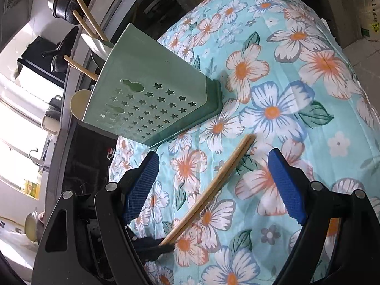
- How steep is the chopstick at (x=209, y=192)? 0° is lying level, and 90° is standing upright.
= 3 deg.
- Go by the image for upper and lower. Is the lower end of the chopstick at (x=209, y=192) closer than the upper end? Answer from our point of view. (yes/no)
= No.
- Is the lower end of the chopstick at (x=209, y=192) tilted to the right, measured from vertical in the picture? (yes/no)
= No.
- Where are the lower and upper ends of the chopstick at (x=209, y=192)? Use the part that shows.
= (x=163, y=247) and (x=251, y=133)
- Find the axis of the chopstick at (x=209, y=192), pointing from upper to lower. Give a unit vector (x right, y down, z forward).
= x=-0.52, y=0.82, z=0.26
